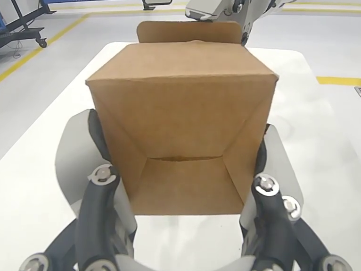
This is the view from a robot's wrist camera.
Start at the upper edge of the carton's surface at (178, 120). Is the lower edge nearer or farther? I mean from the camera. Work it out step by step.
Normal (right, down, forward): [-0.02, 0.52, -0.86]
Result: farther
